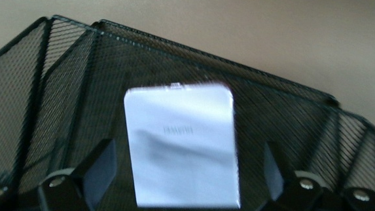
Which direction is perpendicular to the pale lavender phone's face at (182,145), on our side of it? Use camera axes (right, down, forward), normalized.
[-0.15, 0.27, -0.95]

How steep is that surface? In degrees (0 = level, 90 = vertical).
0 degrees.

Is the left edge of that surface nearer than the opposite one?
No.

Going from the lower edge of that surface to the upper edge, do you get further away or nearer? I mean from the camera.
Nearer.

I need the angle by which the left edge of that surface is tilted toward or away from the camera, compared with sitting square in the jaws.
Away by 5 degrees.

